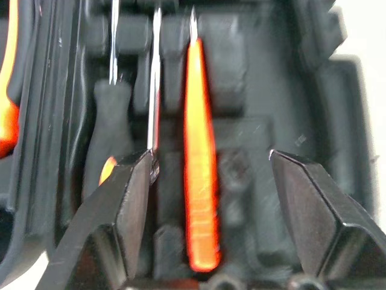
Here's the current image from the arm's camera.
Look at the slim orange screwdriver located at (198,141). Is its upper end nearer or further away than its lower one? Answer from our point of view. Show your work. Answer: Ends: upper (193,8); lower (203,271)
Axis, lower to upper (right, down, forward): [-0.03, -0.97, 0.25]
Result: further away
